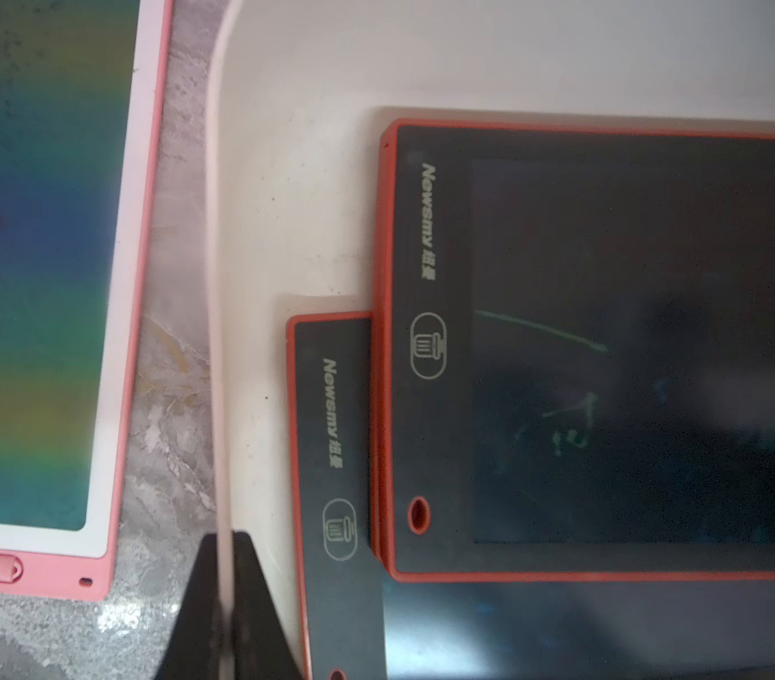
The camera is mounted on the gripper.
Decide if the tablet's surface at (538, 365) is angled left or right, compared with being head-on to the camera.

Right.

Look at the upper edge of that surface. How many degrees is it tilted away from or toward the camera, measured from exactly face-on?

Toward by 4°.

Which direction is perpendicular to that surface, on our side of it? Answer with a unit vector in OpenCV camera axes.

x=0.41, y=0.01, z=-0.91

